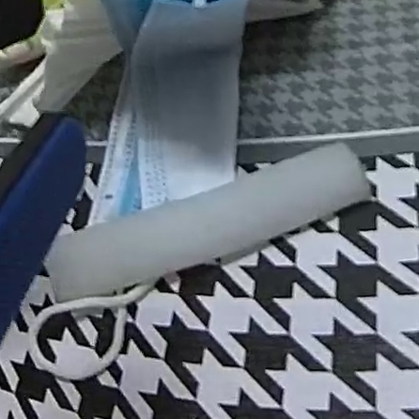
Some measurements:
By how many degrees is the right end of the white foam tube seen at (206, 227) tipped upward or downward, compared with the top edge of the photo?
19° up
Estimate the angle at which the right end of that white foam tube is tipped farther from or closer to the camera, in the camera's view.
8° closer
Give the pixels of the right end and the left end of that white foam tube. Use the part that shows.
(362, 166) and (47, 275)
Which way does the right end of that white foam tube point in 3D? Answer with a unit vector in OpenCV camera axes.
[0.93, -0.35, -0.12]
